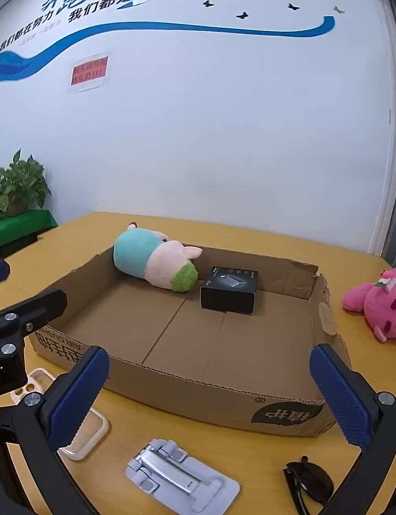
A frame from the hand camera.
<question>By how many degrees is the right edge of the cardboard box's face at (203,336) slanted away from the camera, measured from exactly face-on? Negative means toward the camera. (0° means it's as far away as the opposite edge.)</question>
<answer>6</answer>
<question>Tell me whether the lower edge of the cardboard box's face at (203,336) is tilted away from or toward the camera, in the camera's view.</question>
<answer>toward</answer>
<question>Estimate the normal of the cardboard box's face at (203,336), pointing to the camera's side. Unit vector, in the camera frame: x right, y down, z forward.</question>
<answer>(0.06, -0.91, -0.41)</answer>
